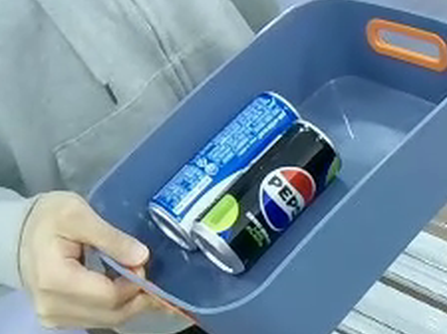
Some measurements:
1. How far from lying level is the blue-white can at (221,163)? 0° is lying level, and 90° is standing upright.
1°.
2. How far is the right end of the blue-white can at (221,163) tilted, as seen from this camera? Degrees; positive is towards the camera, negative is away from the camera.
-17
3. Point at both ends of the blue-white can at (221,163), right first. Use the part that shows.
(286,101) and (158,228)
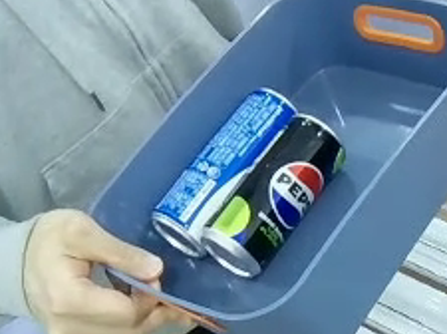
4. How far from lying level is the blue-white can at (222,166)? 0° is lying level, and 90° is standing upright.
2°.
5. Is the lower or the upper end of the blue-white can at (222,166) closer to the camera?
Lower.
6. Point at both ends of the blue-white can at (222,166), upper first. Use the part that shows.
(281,94) and (165,239)
